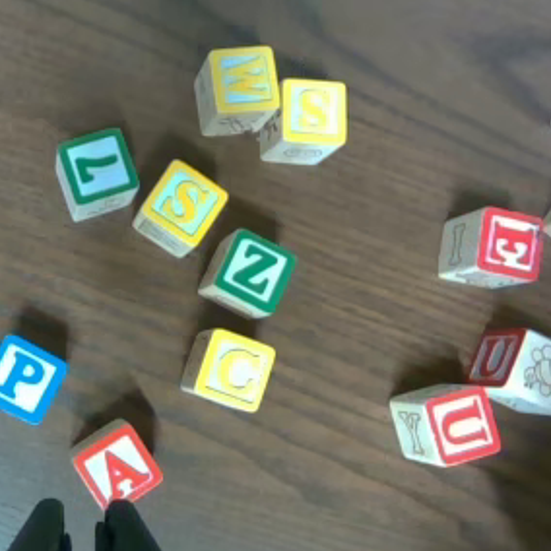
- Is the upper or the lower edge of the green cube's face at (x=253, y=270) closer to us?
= Lower
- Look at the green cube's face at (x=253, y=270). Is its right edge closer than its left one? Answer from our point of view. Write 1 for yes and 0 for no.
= 0
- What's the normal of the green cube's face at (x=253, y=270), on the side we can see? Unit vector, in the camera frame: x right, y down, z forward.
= [0.32, -0.14, -0.94]
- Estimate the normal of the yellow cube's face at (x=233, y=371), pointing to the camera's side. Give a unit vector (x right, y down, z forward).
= [0.32, -0.12, -0.94]
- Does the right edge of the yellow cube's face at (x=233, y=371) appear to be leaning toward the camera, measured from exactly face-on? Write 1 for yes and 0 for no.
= 0
